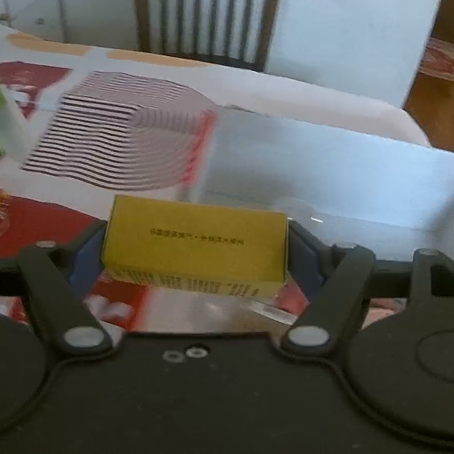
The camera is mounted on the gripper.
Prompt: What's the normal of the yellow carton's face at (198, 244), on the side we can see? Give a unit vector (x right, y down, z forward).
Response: x=0.08, y=-0.36, z=-0.93

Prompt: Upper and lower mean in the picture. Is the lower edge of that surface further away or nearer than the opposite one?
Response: nearer

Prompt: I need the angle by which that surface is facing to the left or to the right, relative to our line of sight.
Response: 1° to the right

